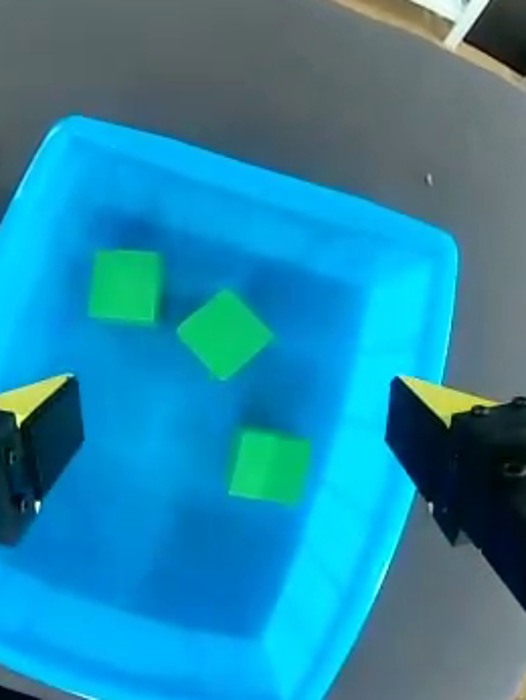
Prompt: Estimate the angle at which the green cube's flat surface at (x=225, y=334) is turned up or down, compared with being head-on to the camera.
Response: 7° up

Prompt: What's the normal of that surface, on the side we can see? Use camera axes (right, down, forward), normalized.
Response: [0.16, -0.08, -0.98]

